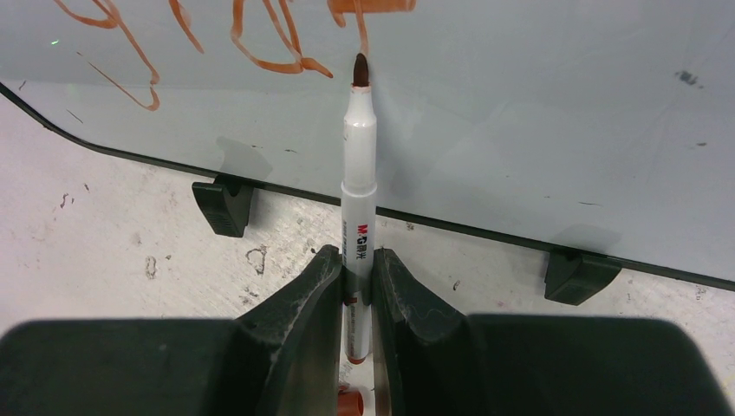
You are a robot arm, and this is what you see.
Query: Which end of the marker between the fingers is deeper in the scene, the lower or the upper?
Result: lower
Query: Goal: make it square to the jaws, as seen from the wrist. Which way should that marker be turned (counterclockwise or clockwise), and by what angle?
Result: turn it 1 degree CCW
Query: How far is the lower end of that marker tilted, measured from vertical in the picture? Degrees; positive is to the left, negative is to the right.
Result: 0
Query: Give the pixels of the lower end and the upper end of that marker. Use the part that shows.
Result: column 357, row 363 and column 360, row 53
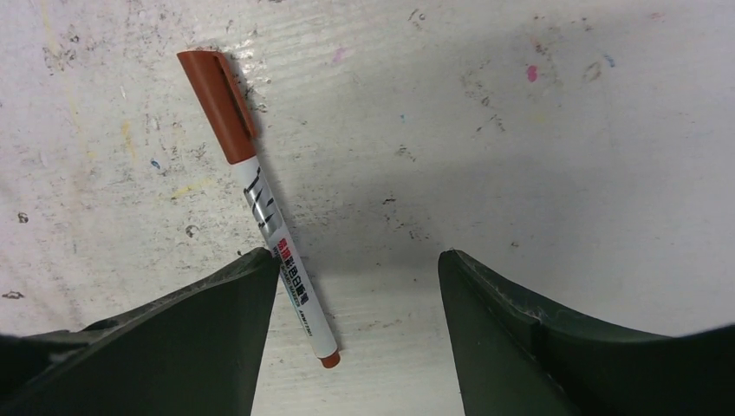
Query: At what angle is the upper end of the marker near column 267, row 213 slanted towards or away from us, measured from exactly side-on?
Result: 14 degrees towards
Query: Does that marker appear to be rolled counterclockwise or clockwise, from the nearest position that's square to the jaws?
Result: CCW
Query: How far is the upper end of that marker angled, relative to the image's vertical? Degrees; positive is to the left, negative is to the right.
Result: 23
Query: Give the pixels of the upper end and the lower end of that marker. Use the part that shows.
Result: column 199, row 47 and column 332, row 367
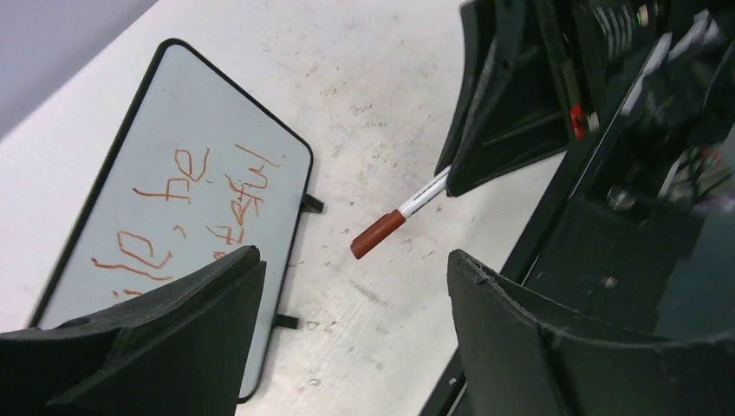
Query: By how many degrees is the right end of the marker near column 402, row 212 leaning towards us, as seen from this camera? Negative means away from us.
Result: -4
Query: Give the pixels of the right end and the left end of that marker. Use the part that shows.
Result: column 454, row 172 and column 351, row 252
